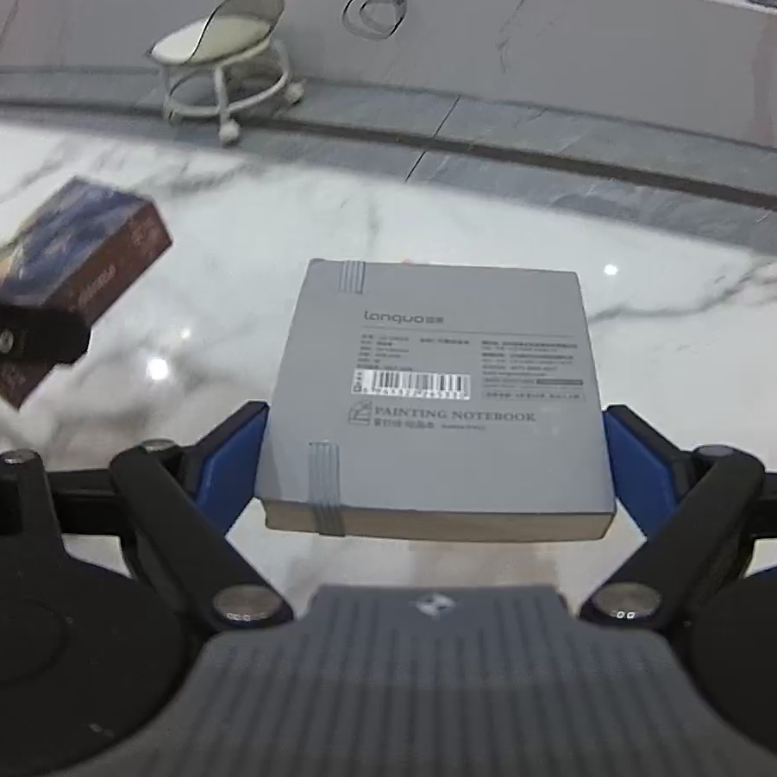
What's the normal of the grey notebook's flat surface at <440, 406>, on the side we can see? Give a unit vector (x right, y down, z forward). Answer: (-0.04, -0.56, -0.83)
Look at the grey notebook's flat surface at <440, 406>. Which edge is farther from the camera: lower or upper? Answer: upper
